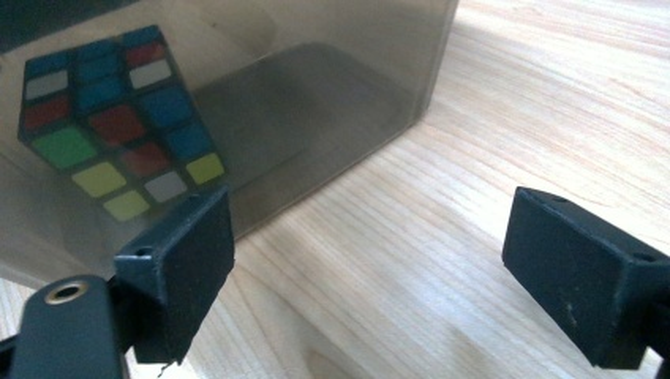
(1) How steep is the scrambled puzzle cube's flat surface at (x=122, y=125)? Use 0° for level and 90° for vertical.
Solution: 89°
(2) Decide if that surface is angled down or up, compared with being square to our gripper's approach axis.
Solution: down
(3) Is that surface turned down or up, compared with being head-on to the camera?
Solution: down
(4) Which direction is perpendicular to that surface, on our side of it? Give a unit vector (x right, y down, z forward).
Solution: [0.57, 0.62, -0.54]
